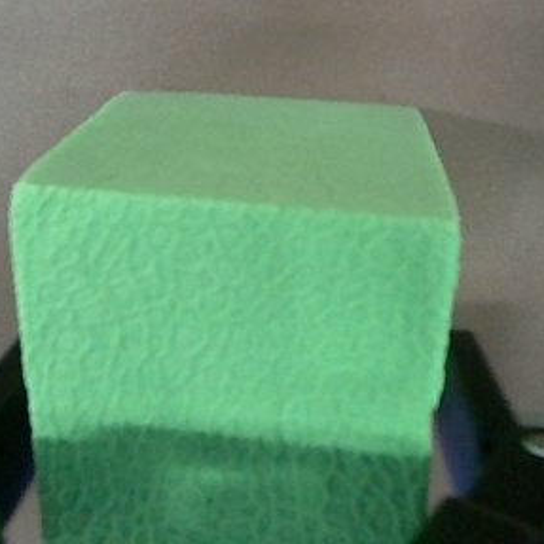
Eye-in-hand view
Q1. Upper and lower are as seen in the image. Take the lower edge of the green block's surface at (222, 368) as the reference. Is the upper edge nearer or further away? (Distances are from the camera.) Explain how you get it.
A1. Normal (right, down, forward): [-0.08, 0.48, -0.87]
Result: Nearer.

